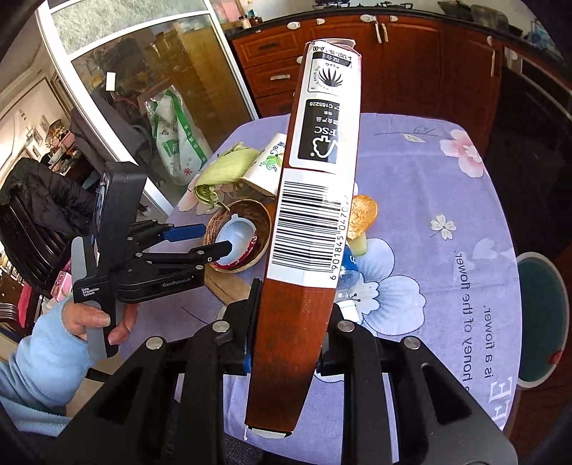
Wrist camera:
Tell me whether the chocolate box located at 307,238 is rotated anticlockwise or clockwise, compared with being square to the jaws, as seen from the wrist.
clockwise

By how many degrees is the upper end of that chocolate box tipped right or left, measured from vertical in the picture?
9 deg right

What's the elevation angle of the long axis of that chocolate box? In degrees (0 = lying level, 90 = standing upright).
34 deg

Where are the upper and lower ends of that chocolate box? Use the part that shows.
332,38 and 266,435

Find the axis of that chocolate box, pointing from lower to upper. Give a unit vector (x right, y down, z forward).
(0.16, -0.99, -0.05)

